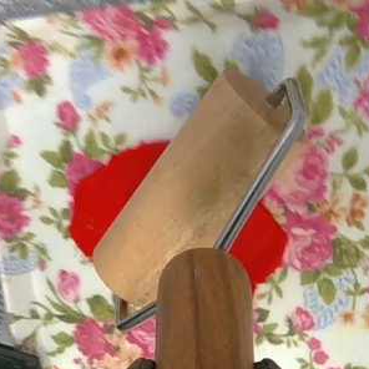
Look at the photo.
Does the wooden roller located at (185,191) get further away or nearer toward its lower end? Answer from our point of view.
further away
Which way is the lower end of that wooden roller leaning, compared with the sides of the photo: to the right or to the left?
left
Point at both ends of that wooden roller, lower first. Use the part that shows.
(107,286) and (268,91)
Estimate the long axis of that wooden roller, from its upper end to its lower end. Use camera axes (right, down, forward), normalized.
[-0.59, 0.71, 0.38]
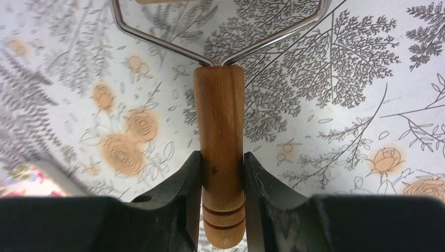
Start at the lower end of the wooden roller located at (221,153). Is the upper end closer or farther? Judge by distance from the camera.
closer
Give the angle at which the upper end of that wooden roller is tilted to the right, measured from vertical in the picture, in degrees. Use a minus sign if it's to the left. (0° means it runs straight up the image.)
-2
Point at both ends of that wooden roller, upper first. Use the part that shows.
(218,66) and (224,248)
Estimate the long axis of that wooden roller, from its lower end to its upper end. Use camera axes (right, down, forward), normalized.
[-0.03, -0.97, -0.24]
